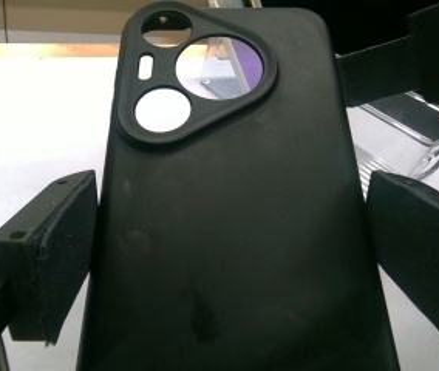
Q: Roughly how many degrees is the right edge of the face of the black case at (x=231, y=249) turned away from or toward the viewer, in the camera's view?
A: away from the viewer by 6°
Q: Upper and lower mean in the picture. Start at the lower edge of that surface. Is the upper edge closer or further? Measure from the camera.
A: further
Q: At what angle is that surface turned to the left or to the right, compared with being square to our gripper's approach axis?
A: 0°
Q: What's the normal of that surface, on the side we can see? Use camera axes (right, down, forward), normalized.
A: x=0.07, y=-0.35, z=-0.94
